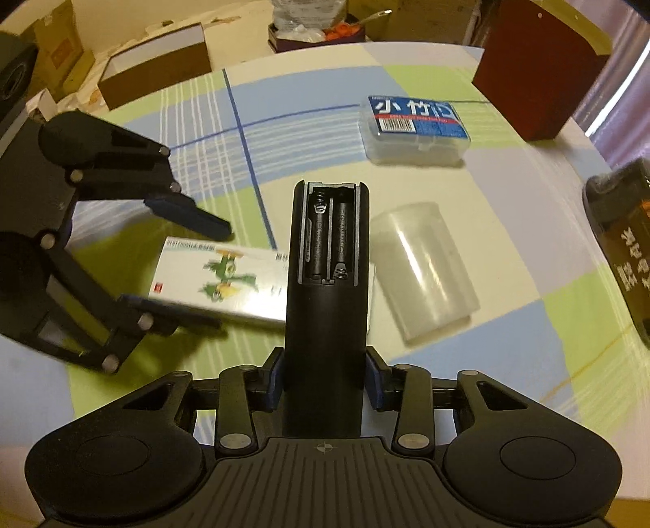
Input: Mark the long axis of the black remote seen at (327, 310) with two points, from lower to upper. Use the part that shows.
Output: (317, 439) and (336, 181)
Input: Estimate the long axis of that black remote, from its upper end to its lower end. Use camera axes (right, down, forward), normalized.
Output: (-0.07, 0.98, -0.16)
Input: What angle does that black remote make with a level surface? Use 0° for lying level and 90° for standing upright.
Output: 16 degrees
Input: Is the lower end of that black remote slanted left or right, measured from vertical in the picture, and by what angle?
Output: left by 4 degrees
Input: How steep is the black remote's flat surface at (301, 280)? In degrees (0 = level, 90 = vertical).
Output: 15 degrees
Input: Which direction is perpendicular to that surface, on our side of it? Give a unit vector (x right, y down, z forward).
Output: (-0.04, -0.18, -0.98)
